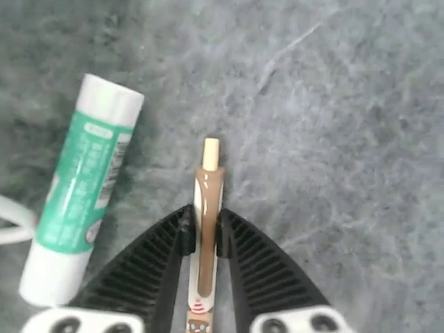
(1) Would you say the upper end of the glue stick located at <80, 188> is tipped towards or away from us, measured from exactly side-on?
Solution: Towards.
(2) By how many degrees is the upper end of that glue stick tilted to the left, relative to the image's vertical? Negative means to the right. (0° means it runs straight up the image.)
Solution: -19
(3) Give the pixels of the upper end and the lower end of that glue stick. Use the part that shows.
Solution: <116, 83> and <41, 306>
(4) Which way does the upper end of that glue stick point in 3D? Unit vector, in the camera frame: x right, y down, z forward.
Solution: (0.37, -0.92, -0.15)
